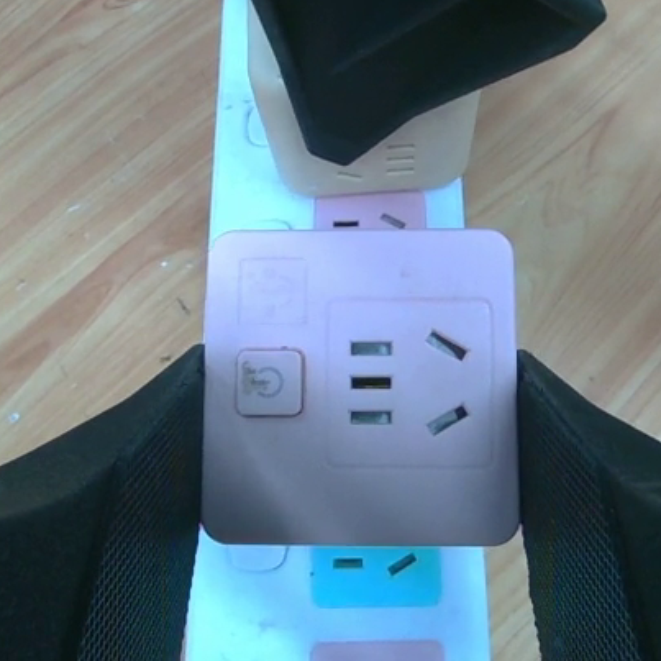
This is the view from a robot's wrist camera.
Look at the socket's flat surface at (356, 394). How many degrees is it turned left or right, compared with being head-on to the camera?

0 degrees

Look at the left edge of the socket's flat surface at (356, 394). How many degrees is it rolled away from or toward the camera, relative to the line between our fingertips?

1 degree toward

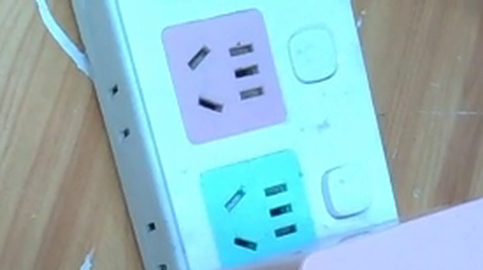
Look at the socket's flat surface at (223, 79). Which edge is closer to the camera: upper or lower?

lower

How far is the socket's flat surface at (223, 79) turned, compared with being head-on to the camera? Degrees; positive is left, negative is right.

-28

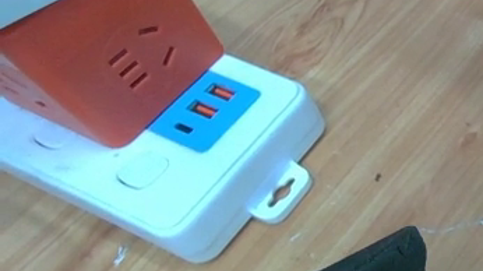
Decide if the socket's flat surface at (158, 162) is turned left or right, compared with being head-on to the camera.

left

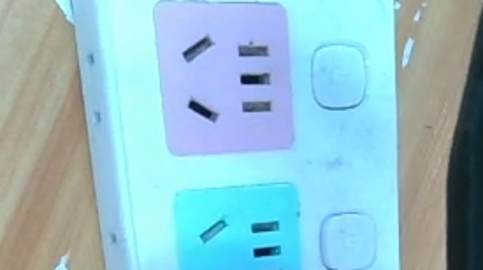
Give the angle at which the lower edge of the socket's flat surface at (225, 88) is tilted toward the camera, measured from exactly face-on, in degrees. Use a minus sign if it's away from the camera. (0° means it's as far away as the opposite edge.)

10

